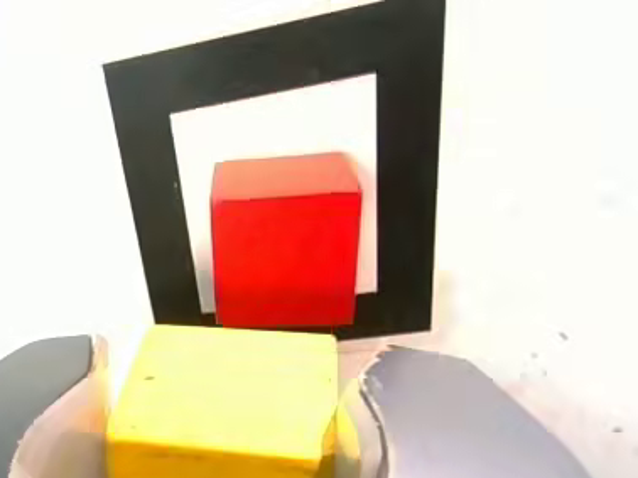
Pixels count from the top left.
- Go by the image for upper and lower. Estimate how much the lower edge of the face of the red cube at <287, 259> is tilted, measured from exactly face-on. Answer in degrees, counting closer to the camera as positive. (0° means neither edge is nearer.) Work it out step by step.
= Normal (right, down, forward): [0.11, 0.41, -0.91]
Result: -26
